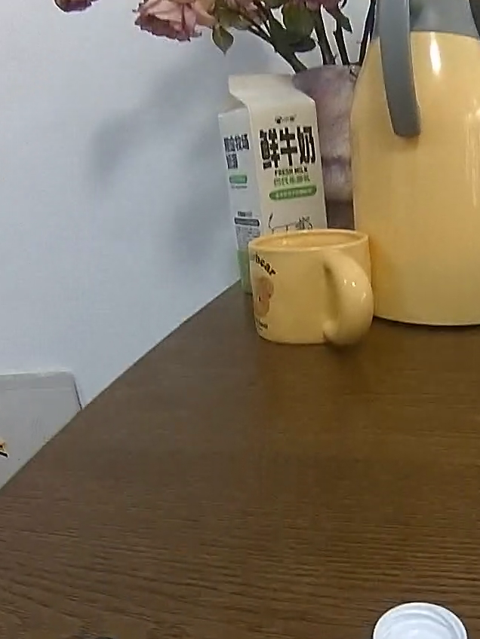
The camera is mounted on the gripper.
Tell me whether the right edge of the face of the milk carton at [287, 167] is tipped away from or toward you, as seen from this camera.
away
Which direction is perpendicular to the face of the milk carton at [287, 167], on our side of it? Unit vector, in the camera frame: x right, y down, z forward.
(0.40, 0.19, -0.90)
